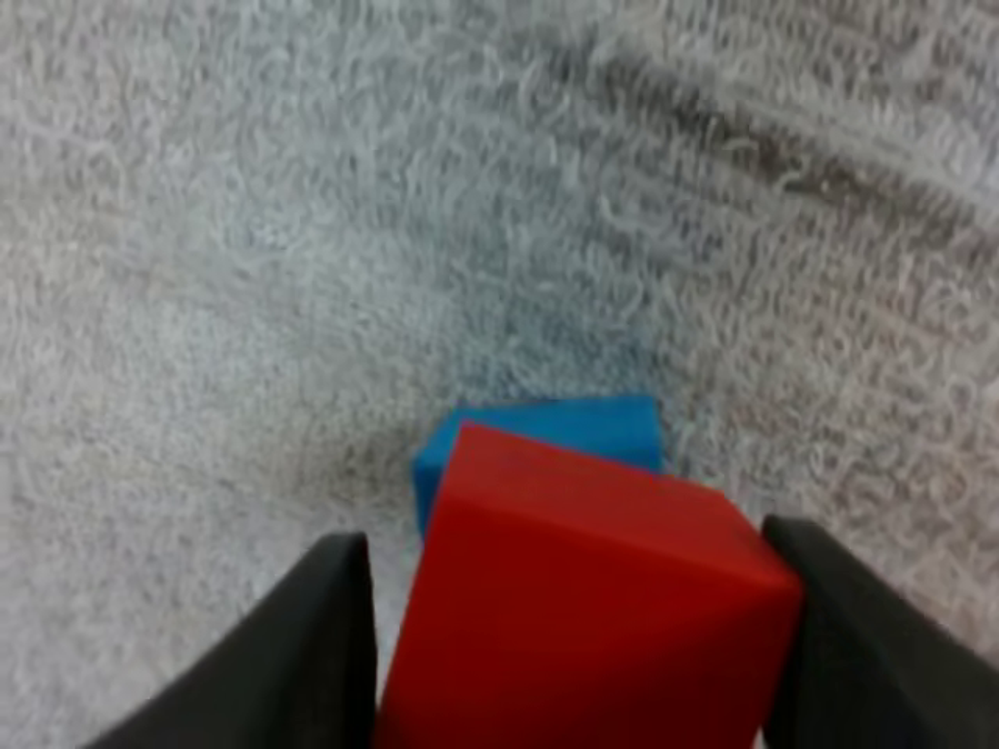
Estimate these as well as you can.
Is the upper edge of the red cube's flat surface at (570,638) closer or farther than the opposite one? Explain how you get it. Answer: Normal (right, down, forward): x=0.01, y=0.13, z=-0.99
Result: Closer.
